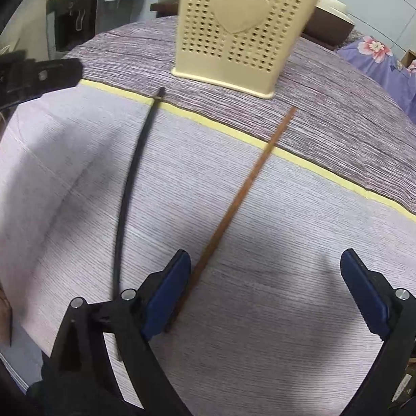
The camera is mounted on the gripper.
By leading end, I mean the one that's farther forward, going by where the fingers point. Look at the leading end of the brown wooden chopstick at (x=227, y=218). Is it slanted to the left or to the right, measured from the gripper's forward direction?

Right

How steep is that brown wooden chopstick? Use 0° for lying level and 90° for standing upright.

0°

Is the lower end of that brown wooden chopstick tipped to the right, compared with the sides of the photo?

No

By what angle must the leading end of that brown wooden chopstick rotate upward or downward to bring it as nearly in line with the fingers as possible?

Turn it 37° down

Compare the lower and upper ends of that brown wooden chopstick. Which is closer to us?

Lower

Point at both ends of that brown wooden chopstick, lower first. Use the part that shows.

(x=166, y=331) and (x=294, y=107)

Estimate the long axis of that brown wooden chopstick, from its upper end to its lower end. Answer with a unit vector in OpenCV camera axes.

(-0.50, 0.76, -0.41)

